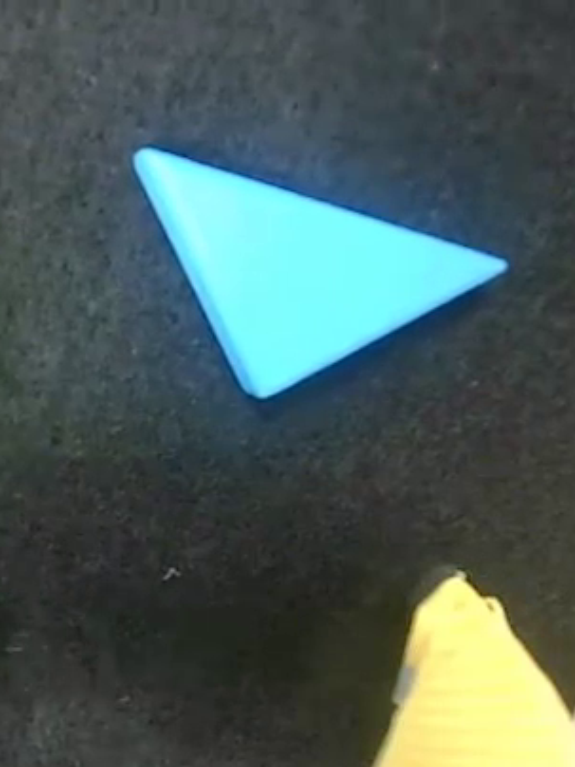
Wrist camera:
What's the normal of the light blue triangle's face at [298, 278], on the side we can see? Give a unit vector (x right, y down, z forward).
[0.32, 0.15, -0.94]
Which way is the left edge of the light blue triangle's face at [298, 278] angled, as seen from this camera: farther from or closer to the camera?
closer
